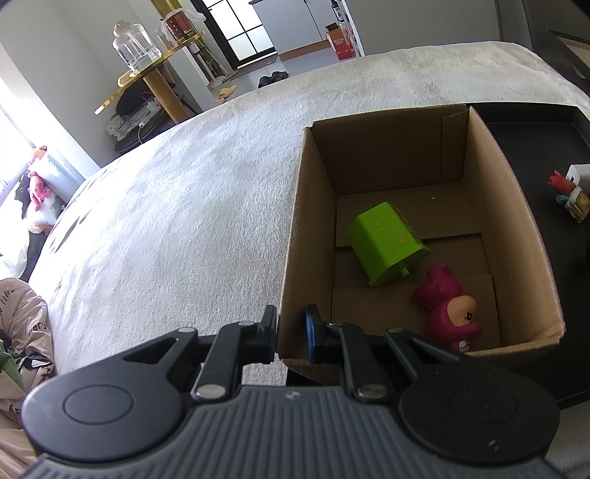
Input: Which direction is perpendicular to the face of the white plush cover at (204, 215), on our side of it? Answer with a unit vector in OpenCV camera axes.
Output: [-0.38, -0.58, -0.72]
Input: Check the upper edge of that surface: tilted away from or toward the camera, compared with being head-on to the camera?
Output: away
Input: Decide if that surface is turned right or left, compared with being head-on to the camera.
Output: left
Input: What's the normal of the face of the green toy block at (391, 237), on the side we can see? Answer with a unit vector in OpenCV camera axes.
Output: [-0.26, -0.48, -0.84]
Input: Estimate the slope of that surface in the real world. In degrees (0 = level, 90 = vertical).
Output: 11°
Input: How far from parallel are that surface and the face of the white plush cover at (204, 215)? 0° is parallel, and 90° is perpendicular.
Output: 11°
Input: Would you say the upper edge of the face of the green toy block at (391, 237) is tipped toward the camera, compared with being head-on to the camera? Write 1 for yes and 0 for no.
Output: 0
